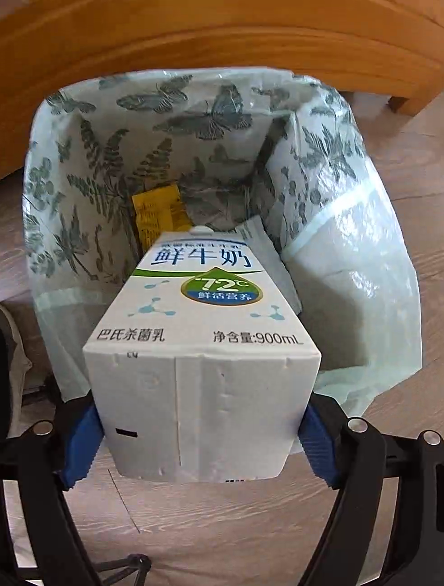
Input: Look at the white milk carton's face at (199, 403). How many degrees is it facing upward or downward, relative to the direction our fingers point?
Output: down by 5°
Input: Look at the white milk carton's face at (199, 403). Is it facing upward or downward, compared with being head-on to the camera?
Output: down
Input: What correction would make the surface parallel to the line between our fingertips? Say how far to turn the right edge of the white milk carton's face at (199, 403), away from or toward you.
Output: turn it away from me by 1°
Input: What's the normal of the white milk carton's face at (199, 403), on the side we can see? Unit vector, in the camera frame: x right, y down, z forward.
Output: [0.06, 0.31, -0.95]
